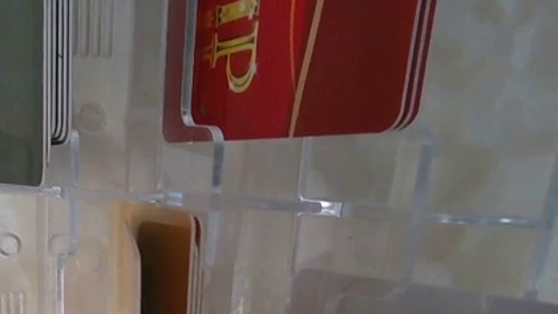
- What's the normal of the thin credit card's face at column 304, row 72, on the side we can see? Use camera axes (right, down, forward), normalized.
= [-0.62, -0.10, -0.78]
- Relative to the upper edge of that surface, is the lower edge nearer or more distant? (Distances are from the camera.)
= Nearer
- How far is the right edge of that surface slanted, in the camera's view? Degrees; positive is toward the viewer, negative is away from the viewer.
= 37
